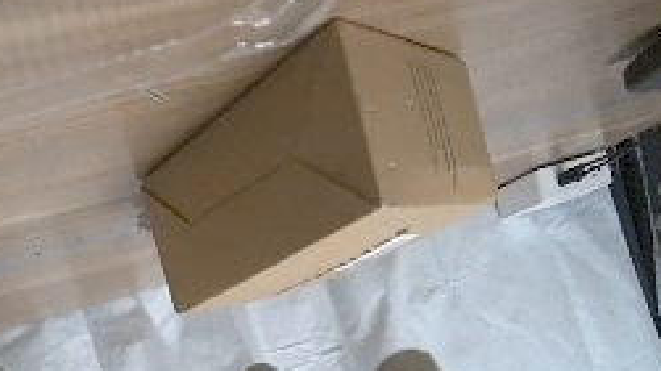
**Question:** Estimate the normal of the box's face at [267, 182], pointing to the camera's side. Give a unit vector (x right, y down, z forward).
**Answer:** (-0.47, -0.07, -0.88)

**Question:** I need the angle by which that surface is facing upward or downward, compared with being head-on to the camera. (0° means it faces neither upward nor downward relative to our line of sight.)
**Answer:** upward by 4°

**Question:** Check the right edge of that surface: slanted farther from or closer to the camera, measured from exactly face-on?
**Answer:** closer to the camera

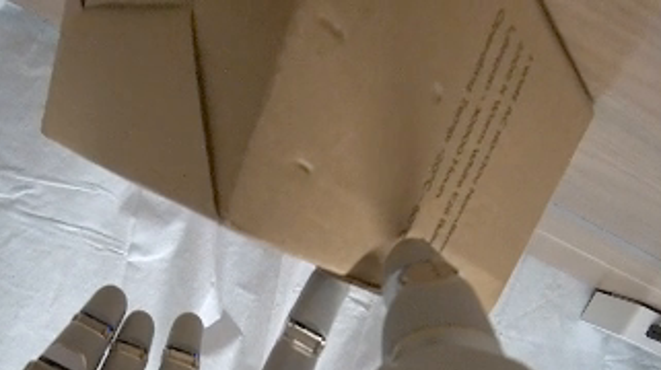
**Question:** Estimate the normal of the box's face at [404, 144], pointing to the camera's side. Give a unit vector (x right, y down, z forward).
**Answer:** (0.61, 0.16, -0.78)

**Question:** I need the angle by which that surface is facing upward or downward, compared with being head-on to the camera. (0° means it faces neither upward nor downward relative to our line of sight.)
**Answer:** downward by 10°

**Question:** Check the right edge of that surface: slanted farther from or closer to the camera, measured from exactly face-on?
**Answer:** farther from the camera

